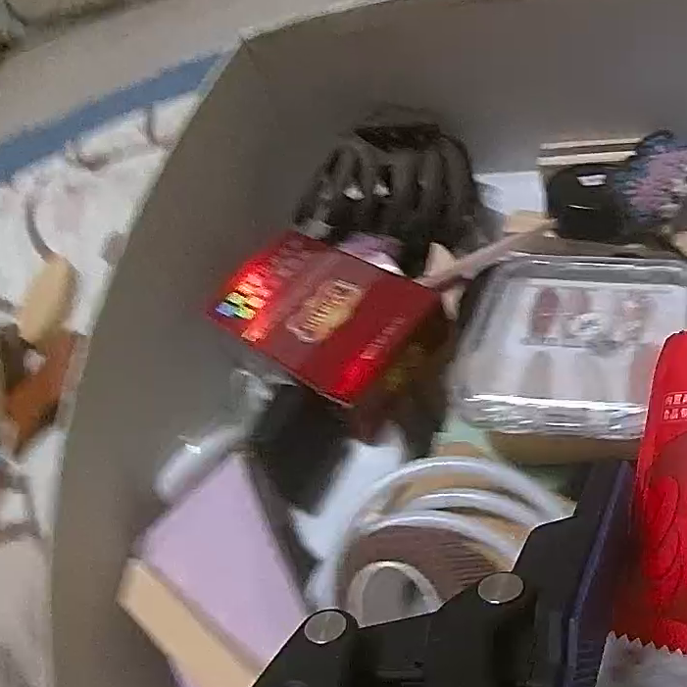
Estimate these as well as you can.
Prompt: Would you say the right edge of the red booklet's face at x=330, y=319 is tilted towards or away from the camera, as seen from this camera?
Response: Towards

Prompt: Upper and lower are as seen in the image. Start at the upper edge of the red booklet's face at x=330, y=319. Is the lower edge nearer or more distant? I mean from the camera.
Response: Nearer

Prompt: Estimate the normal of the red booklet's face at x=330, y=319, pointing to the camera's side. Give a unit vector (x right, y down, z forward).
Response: x=-0.32, y=-0.62, z=-0.71

